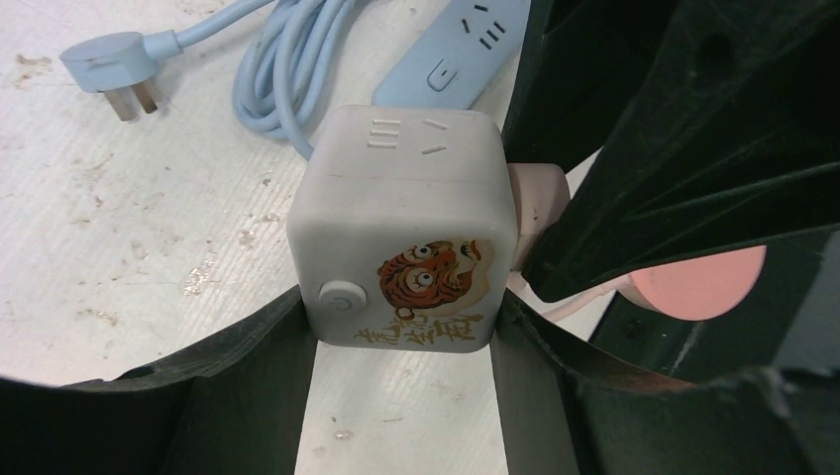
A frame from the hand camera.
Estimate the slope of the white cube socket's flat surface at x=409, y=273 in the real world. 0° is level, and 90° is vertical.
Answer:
39°.
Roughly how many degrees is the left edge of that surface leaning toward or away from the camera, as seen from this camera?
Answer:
3° away from the camera.
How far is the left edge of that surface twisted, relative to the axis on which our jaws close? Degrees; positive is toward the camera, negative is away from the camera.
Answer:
-1
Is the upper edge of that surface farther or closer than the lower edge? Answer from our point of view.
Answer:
Closer.
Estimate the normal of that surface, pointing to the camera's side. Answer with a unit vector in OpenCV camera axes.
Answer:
[-0.02, 0.62, -0.79]
